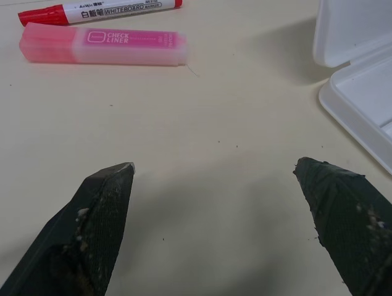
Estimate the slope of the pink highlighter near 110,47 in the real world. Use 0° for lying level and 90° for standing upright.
1 deg
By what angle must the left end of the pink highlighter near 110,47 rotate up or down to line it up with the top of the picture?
turn it down by 3 deg
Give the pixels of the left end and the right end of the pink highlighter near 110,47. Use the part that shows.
18,42 and 186,51
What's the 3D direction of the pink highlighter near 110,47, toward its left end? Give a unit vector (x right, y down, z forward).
[-0.99, -0.01, -0.12]
